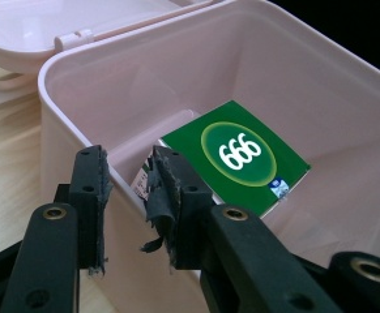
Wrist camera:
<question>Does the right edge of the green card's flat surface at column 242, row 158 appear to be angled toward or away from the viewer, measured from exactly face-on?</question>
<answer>away from the viewer</answer>
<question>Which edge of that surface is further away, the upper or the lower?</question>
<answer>the upper edge</answer>
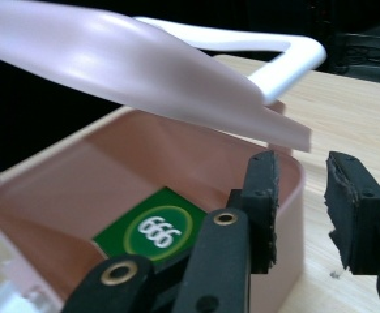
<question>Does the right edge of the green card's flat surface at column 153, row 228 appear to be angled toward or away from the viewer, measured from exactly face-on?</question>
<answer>toward the viewer</answer>
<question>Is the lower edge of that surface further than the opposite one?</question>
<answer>nope</answer>
